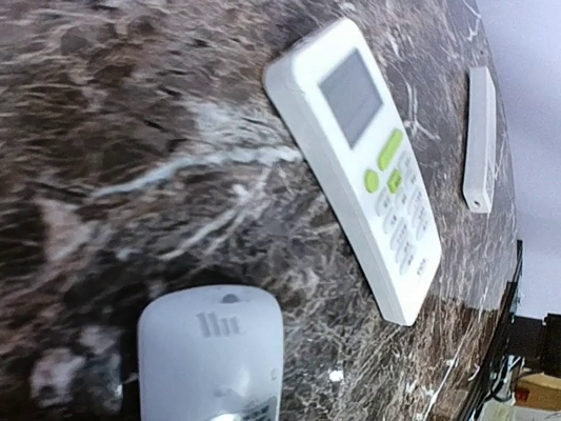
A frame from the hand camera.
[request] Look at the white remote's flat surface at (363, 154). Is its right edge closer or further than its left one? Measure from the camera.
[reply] Further.
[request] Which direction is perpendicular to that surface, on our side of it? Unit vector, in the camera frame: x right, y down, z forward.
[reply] x=0.70, y=0.00, z=-0.71
